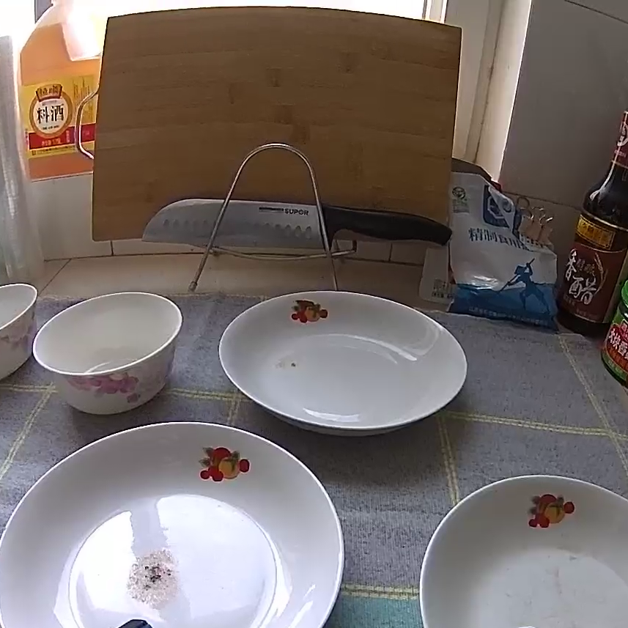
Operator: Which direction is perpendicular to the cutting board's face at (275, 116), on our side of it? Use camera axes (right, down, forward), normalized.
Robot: (0.05, 0.18, -0.98)
